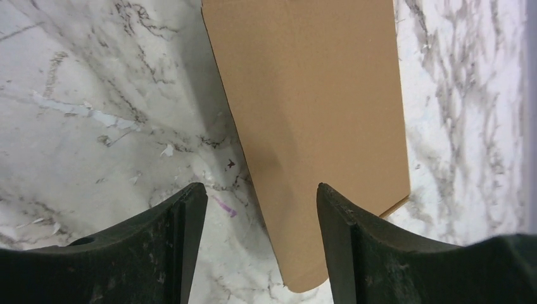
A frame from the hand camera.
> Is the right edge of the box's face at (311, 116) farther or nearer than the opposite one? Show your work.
Normal (right, down, forward): x=0.47, y=0.20, z=-0.86
Result: Farther.
